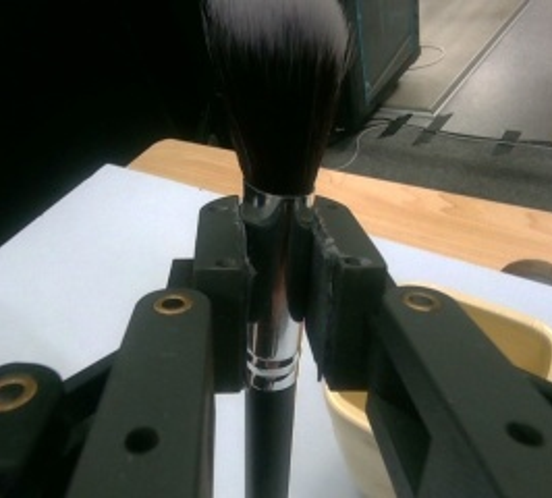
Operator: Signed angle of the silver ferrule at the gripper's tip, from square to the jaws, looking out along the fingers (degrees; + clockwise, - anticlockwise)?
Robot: -3
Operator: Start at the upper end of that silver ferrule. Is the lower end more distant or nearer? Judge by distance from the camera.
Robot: more distant
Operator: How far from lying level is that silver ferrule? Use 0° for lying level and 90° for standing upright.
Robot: 61 deg
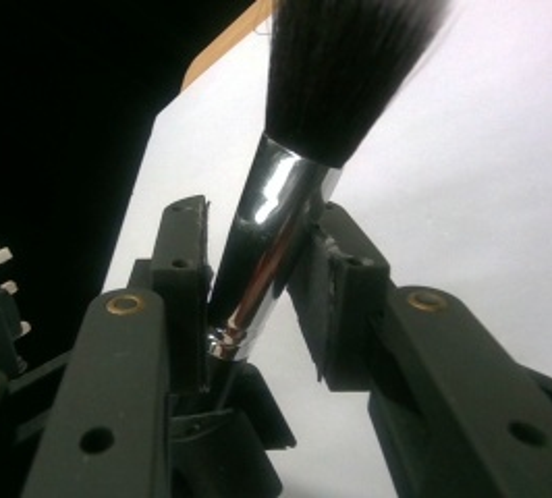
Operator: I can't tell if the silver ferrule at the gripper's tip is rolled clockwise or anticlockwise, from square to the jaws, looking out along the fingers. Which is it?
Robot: clockwise
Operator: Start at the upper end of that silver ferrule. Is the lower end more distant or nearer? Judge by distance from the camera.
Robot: more distant
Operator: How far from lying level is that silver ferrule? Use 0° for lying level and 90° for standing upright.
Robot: 14 deg
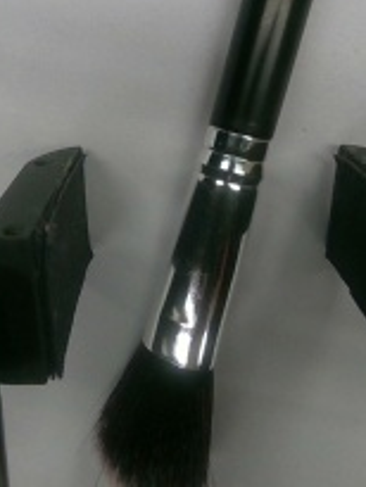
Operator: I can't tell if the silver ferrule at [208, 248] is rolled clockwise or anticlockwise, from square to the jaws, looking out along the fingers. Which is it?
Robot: clockwise
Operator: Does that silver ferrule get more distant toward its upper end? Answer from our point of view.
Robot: no
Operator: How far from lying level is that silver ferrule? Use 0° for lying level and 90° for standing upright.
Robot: 4 deg
